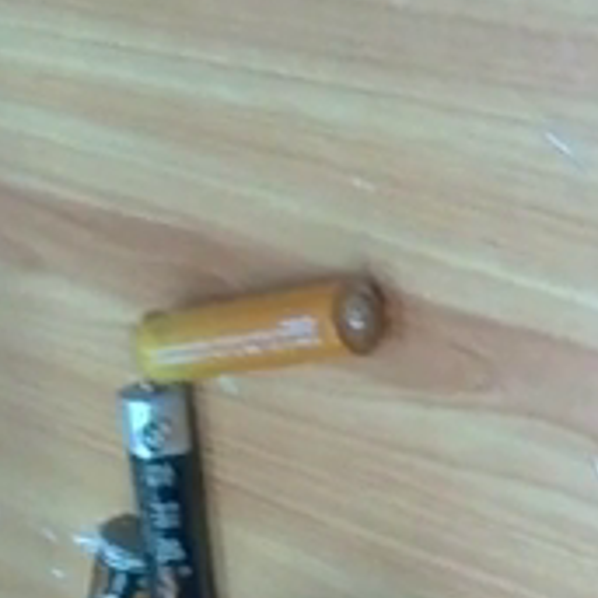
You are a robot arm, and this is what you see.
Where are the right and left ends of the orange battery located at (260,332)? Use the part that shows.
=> (384,307) and (134,358)
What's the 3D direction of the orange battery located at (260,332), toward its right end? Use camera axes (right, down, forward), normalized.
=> x=0.69, y=-0.17, z=-0.71
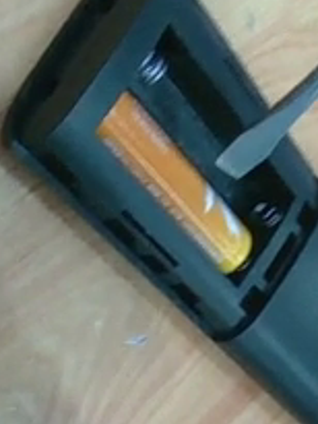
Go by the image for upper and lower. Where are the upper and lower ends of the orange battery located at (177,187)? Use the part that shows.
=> (106,109) and (245,262)
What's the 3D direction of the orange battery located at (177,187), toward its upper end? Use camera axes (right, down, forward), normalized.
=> x=-0.56, y=-0.57, z=-0.60
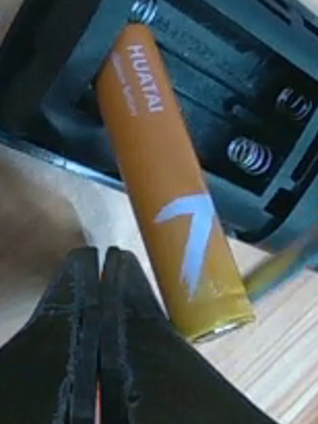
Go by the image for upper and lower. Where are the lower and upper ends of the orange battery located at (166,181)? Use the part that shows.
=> (218,335) and (115,29)
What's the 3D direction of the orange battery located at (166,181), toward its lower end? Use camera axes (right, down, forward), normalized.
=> x=0.31, y=0.93, z=-0.18
